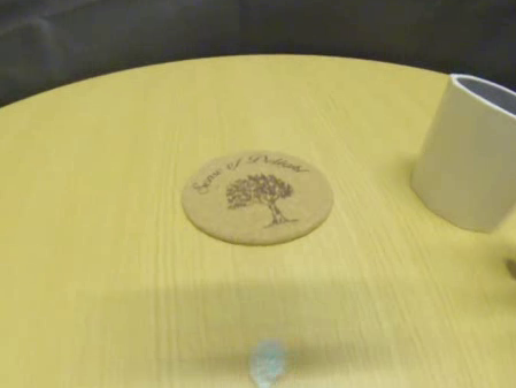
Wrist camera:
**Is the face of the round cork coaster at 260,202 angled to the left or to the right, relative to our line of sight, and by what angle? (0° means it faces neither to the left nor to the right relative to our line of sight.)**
1° right

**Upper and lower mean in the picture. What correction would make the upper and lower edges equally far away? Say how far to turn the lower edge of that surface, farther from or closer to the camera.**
turn it 44° farther from the camera

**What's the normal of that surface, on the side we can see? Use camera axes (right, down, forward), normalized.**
(0.01, -0.71, -0.70)

